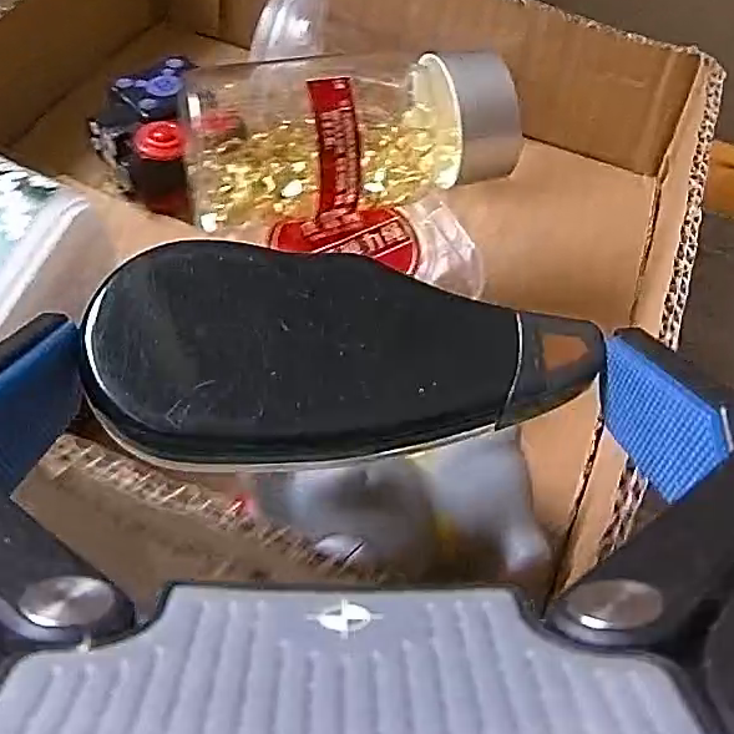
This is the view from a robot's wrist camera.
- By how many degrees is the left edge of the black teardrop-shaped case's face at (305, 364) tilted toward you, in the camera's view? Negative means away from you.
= 4
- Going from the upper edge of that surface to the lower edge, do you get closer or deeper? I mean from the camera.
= closer
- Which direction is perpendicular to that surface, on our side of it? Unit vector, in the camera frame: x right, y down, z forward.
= [0.12, -0.43, -0.89]
